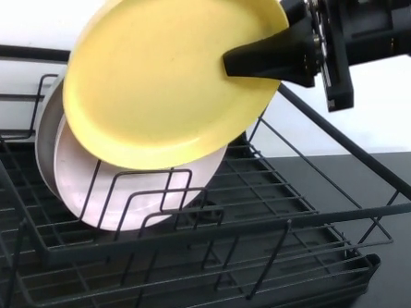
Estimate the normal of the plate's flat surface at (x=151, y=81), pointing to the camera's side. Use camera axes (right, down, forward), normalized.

(0.36, 0.69, -0.63)

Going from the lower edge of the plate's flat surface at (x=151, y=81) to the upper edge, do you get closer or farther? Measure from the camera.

Closer.

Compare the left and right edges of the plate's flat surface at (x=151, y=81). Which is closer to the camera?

The left edge.

